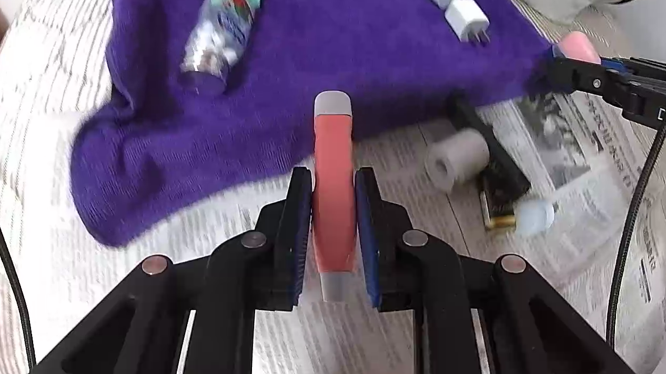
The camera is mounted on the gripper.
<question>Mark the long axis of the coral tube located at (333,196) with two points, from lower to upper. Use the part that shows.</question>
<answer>(333,301) and (333,91)</answer>
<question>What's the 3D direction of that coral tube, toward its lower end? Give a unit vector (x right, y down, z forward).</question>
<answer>(0.00, 0.97, -0.22)</answer>
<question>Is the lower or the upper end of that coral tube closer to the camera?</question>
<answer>The lower end.</answer>
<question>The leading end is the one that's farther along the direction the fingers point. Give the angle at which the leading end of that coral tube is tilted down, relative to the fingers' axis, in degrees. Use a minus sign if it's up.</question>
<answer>-45</answer>
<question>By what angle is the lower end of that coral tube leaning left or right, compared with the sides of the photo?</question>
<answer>0°.</answer>
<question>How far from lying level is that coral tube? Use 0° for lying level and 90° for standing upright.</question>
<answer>7°.</answer>
